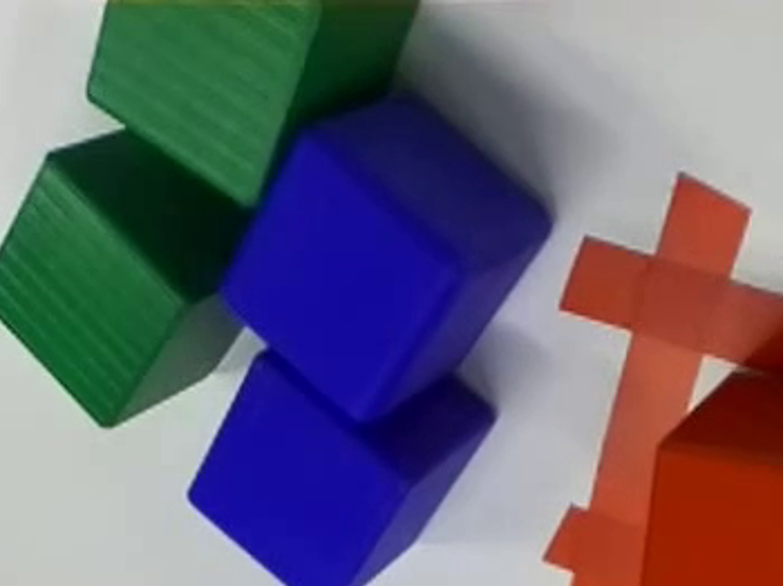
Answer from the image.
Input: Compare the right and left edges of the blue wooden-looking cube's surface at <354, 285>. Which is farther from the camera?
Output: the left edge
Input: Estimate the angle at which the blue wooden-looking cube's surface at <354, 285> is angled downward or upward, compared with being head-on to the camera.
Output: 18 deg downward
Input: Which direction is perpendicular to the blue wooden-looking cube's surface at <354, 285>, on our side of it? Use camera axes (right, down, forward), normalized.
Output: (-0.48, 0.27, -0.84)
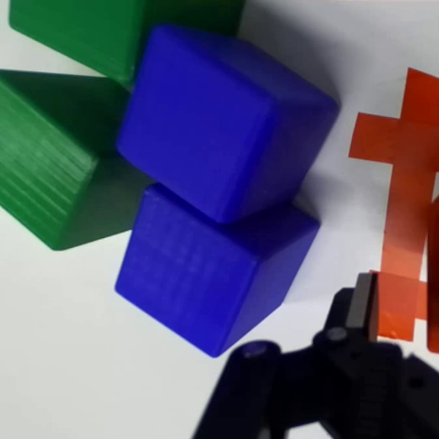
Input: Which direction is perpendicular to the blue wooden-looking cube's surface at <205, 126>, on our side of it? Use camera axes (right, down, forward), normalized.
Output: (-0.59, 0.26, -0.77)
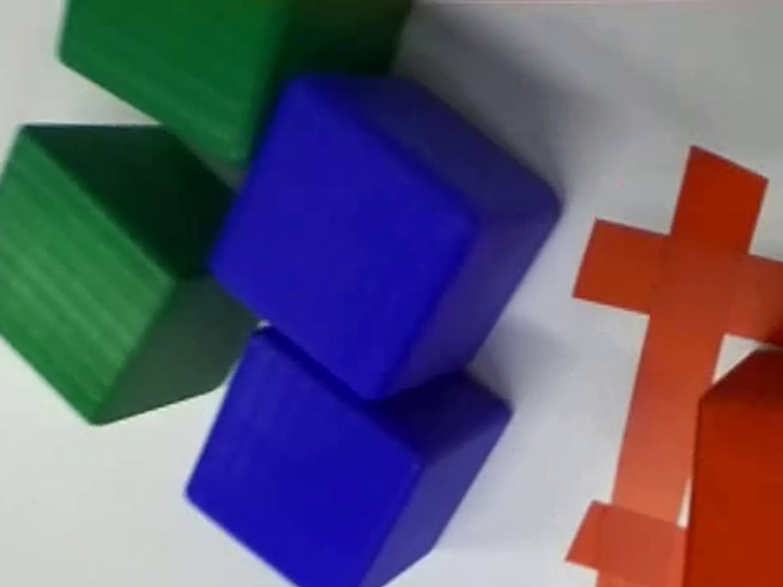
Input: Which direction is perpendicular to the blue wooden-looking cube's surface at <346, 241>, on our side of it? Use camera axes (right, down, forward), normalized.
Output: (-0.48, 0.16, -0.86)
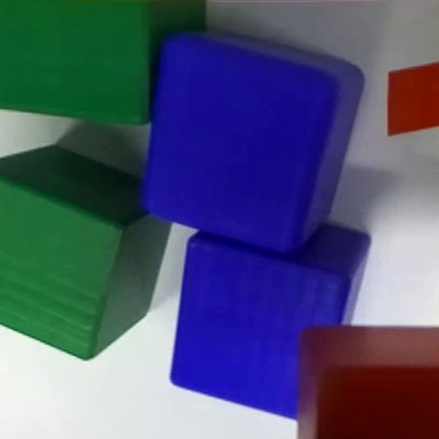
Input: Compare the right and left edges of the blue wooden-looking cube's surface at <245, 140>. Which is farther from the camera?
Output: the left edge
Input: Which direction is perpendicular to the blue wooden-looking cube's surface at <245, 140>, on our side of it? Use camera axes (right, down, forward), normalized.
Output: (-0.30, 0.23, -0.93)
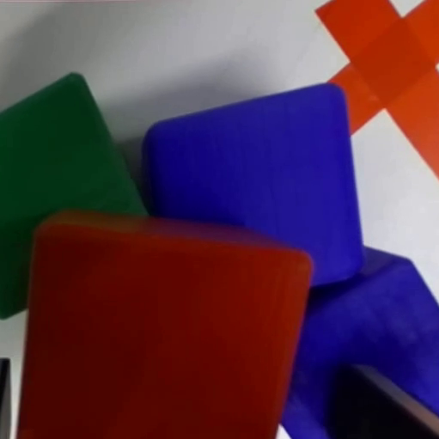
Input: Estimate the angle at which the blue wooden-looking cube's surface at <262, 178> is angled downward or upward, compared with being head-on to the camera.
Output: 1 deg downward
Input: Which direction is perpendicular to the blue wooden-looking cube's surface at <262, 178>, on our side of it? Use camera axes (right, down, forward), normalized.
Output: (0.16, 0.07, -0.98)
